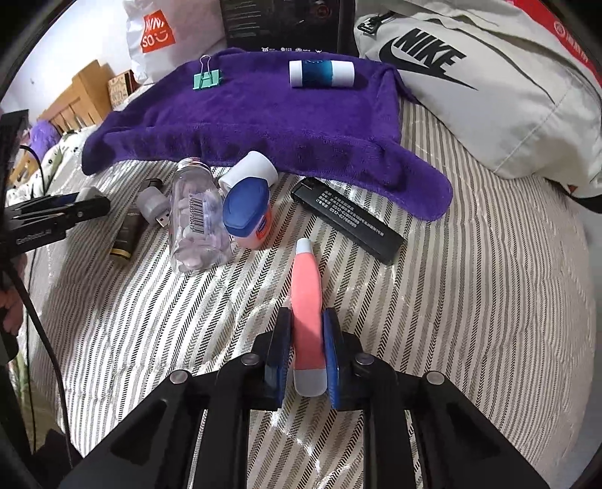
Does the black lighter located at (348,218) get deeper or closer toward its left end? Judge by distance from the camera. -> Deeper
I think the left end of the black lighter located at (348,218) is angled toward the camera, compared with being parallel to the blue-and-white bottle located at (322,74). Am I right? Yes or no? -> No
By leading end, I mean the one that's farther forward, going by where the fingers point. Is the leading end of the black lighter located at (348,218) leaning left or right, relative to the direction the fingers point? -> Left
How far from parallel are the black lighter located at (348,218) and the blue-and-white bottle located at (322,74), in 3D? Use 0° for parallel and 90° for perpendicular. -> 43°
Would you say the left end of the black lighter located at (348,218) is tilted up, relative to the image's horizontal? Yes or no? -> Yes
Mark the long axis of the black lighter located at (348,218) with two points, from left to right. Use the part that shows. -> (296,182) and (399,257)
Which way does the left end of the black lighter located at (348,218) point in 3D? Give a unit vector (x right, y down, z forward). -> x=-0.75, y=-0.59, z=0.31
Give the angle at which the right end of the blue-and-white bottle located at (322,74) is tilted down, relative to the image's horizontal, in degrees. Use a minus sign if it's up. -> 0
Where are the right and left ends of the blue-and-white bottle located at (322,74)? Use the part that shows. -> (355,75) and (288,75)
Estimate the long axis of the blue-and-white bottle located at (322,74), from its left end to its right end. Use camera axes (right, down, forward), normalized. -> x=1.00, y=-0.04, z=-0.03
